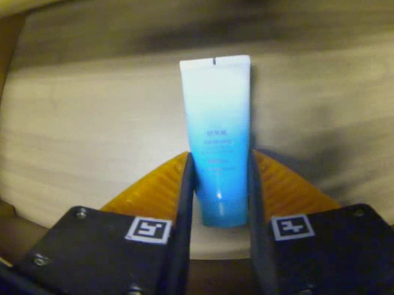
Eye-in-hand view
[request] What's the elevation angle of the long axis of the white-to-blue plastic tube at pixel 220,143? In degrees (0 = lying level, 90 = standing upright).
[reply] 12°
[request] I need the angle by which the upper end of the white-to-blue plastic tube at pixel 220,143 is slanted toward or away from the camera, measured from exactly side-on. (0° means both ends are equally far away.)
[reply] Toward the camera by 11°
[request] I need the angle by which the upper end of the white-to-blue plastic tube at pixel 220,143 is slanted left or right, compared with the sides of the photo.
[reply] Left by 3°
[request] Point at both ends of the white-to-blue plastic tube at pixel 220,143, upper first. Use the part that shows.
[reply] 216,56 and 225,229
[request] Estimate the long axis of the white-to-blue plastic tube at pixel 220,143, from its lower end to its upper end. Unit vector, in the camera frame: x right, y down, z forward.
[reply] [-0.04, -0.98, -0.18]
